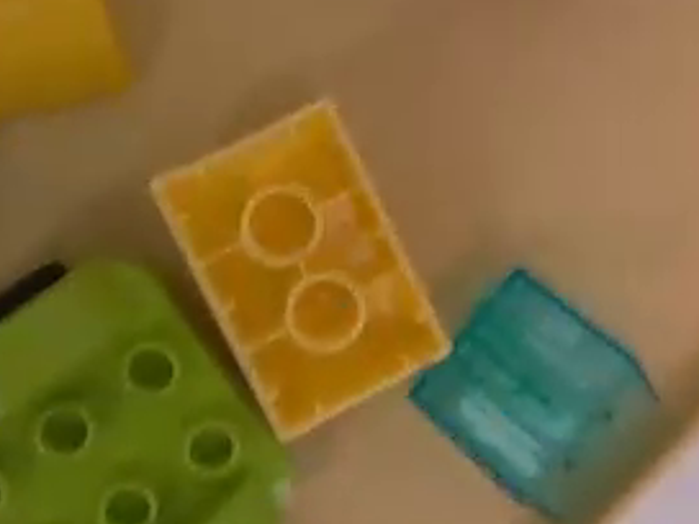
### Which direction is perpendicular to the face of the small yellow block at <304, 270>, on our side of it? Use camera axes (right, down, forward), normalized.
(0.03, 0.03, -1.00)

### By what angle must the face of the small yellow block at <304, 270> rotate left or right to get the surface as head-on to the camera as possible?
0°

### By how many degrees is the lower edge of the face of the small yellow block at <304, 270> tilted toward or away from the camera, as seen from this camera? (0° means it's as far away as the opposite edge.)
away by 2°

